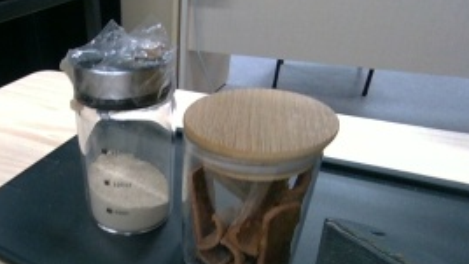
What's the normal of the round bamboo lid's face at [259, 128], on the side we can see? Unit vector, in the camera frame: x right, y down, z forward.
(0.08, -0.88, -0.47)

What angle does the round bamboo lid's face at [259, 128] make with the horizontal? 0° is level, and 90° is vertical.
2°

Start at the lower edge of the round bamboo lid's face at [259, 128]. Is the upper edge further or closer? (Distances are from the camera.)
Further

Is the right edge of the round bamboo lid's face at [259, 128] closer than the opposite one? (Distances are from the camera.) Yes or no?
No

